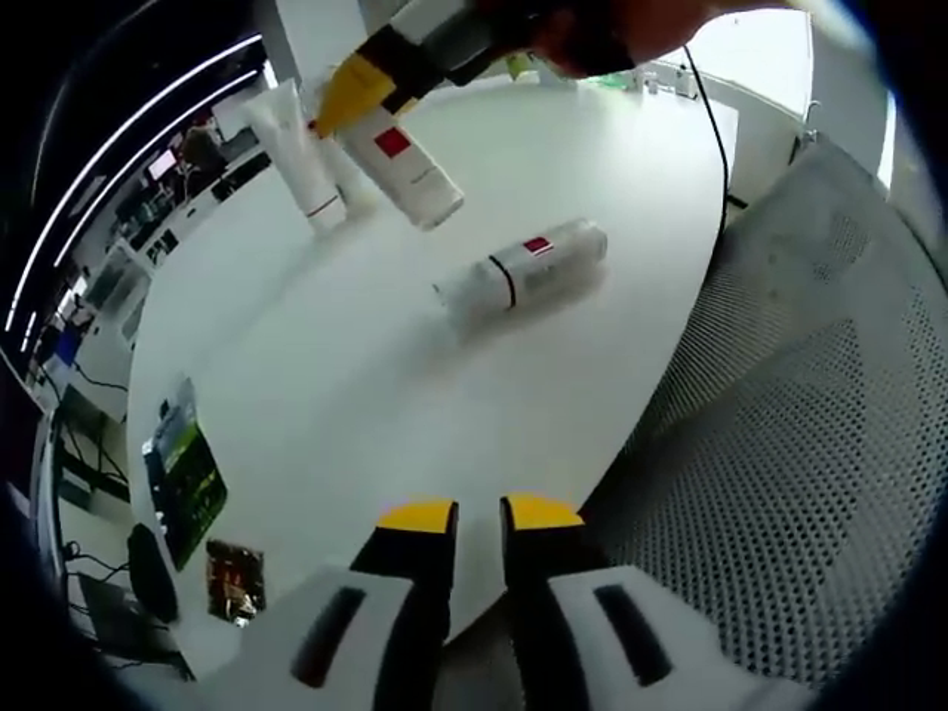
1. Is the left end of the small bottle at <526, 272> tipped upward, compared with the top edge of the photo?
No.
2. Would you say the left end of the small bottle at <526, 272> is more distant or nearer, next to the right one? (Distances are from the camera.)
Nearer.
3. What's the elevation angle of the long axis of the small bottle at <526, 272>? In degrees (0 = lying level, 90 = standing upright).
1 degree.
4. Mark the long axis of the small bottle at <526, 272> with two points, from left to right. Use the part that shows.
<446, 310> and <606, 236>
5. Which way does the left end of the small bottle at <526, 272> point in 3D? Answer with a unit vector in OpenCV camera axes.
(-0.88, 0.46, -0.10)
